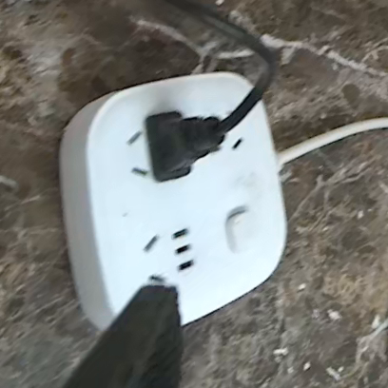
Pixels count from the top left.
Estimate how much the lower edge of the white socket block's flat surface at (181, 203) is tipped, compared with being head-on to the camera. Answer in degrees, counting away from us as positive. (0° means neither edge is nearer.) -3
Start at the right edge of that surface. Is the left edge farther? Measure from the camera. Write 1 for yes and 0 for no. 0
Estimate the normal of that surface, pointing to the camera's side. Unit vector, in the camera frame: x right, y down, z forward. [0.55, -0.06, -0.83]
